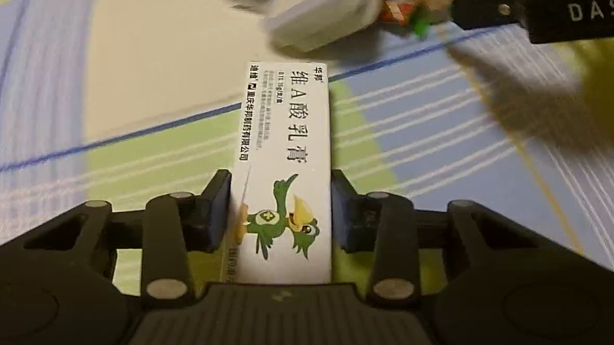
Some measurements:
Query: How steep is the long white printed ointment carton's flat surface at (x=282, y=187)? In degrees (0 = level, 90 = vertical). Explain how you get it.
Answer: Normal (right, down, forward): (0.06, -0.45, -0.89)
Up: (0.00, -0.39, -0.92)
Result: 6°
